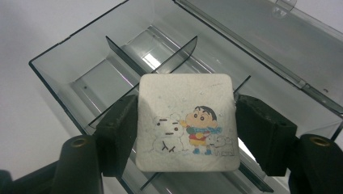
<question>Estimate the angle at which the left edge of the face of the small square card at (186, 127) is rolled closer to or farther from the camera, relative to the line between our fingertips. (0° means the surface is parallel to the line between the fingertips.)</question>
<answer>farther by 2°</answer>
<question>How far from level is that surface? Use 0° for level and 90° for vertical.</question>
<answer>6°</answer>
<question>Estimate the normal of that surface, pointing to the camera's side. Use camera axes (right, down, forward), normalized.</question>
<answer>(-0.03, -0.29, -0.96)</answer>
